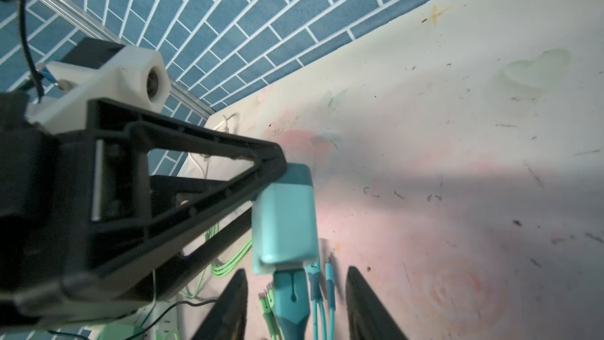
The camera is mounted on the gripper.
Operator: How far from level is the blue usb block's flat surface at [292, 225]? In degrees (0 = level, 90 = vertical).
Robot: 55°
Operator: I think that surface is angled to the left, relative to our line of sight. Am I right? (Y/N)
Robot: N
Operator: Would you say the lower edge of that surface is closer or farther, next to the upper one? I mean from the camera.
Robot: closer
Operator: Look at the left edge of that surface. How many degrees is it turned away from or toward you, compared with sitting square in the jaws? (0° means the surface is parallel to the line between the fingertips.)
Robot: 12° toward me
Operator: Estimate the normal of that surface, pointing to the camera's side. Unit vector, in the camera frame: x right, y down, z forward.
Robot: x=0.26, y=-0.41, z=-0.87
